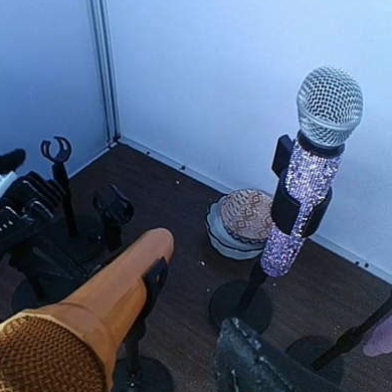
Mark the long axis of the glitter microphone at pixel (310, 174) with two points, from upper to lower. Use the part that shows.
(337, 68) and (269, 274)
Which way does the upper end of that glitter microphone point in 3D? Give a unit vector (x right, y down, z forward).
x=0.04, y=-0.67, z=-0.74
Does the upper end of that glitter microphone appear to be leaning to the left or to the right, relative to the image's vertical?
Right
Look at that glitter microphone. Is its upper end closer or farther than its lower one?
Closer
